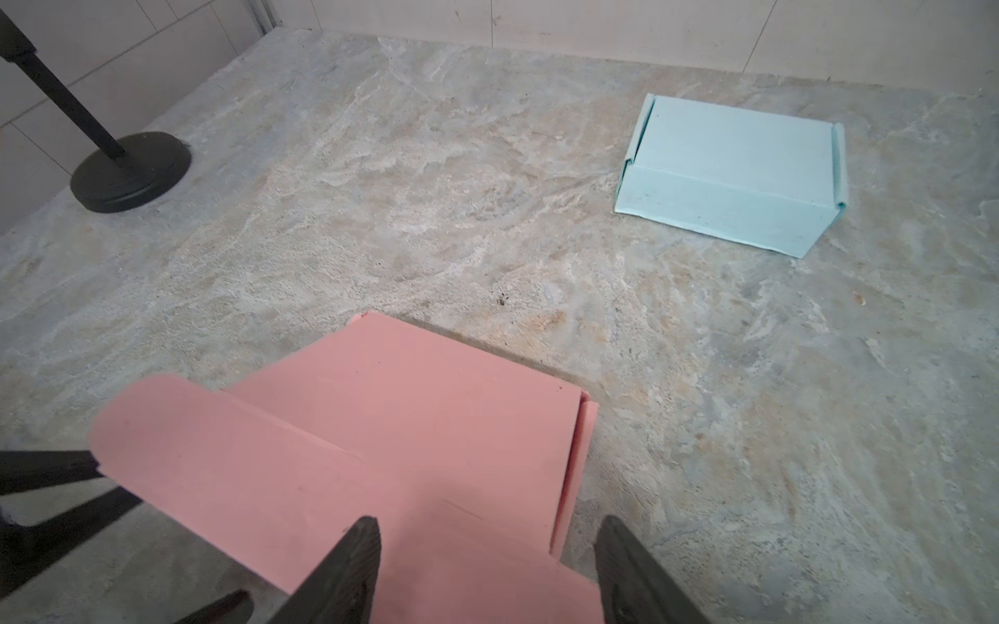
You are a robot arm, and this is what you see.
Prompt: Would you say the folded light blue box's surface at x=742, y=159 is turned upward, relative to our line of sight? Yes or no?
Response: yes

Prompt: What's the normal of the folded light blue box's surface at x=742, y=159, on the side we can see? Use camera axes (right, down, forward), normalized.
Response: (-0.03, -0.55, -0.83)

